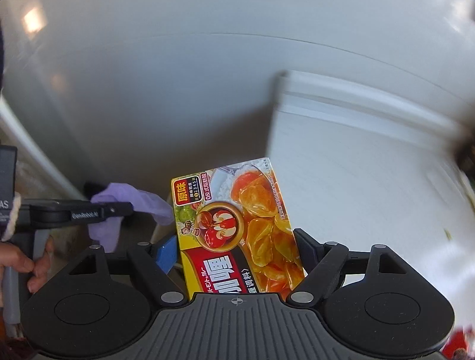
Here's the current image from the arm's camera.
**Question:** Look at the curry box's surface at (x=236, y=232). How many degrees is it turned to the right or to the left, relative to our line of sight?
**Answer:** left by 2 degrees

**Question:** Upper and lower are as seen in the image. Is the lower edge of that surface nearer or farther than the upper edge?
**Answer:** nearer

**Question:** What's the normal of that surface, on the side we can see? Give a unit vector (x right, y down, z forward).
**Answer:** x=-0.03, y=-0.48, z=-0.88

